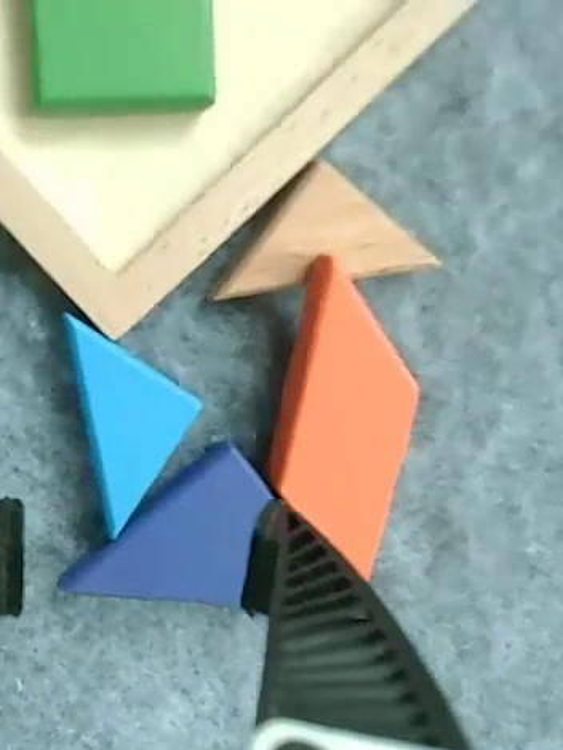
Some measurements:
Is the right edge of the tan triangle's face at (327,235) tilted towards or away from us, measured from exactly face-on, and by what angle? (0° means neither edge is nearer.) 23 degrees away
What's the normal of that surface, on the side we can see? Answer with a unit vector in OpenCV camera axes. (0.34, 0.16, -0.93)
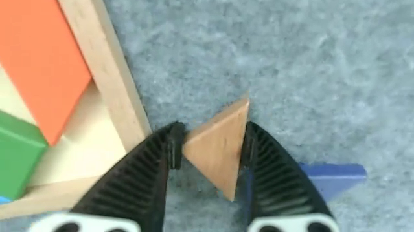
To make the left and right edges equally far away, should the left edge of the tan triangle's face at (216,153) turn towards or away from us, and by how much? turn it 5 degrees towards us
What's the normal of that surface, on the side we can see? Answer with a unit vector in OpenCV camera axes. (-0.09, 0.58, -0.81)
